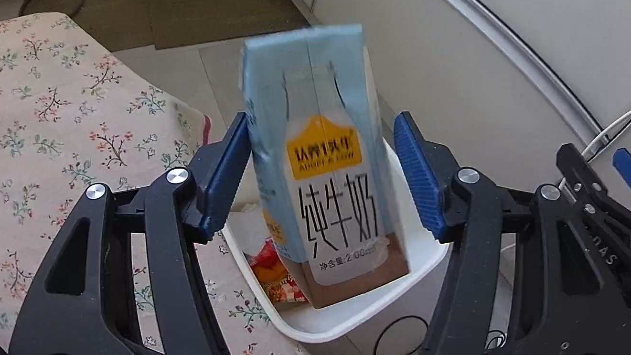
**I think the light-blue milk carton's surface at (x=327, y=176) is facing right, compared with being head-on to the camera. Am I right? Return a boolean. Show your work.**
Normal (right, down, forward): x=0.23, y=0.14, z=-0.96
Result: True

